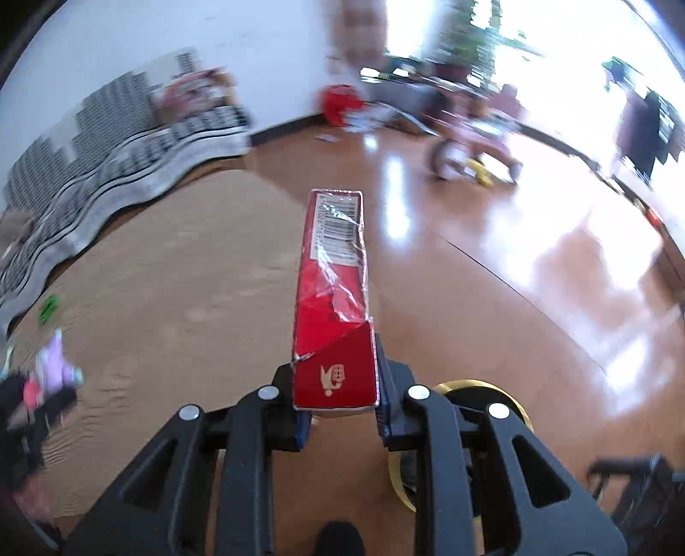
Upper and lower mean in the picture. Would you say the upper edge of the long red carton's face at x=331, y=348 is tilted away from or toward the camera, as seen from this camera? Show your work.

Normal (right, down, forward): (-0.10, -0.57, -0.82)
Result: Away.

